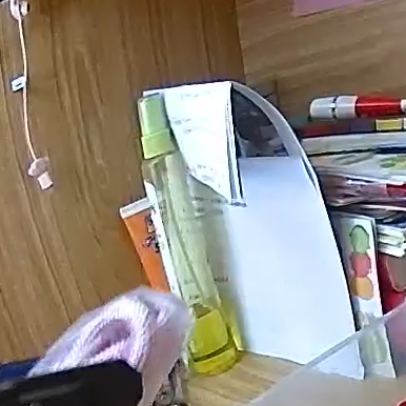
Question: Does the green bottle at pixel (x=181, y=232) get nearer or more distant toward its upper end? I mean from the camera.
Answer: Nearer

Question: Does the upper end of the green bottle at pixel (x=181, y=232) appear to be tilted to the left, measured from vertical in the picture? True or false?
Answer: True

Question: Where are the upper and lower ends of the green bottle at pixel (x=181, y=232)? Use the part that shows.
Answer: (x=149, y=92) and (x=225, y=370)

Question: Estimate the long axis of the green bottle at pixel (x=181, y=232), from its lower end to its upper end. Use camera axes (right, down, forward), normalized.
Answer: (-0.29, -0.94, -0.18)

